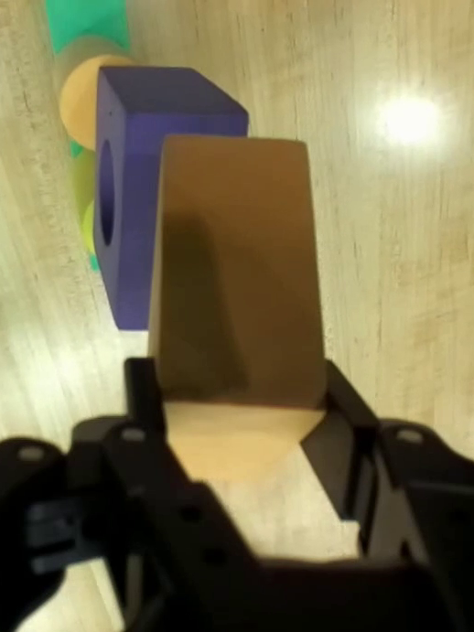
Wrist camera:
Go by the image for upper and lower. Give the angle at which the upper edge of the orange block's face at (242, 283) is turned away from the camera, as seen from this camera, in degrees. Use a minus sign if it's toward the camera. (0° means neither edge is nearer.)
25
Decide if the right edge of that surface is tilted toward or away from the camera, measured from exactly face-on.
away from the camera
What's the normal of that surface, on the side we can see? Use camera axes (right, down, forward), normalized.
x=0.15, y=-0.38, z=-0.91
